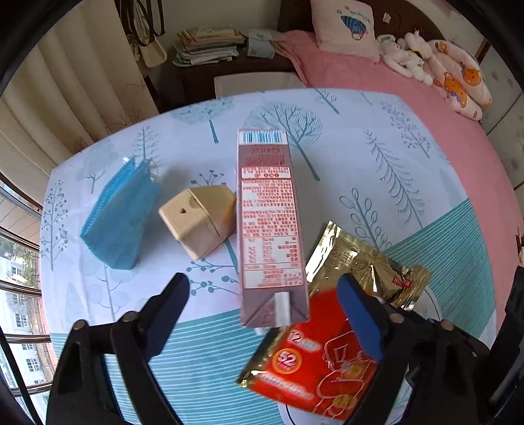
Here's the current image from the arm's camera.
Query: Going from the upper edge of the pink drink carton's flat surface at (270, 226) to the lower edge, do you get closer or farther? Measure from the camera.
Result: Closer
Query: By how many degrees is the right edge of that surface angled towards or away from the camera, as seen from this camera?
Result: Away by 5°
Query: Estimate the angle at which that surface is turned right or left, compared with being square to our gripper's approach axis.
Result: Right by 2°
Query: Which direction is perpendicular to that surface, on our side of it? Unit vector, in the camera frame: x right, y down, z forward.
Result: x=0.04, y=-0.38, z=-0.92
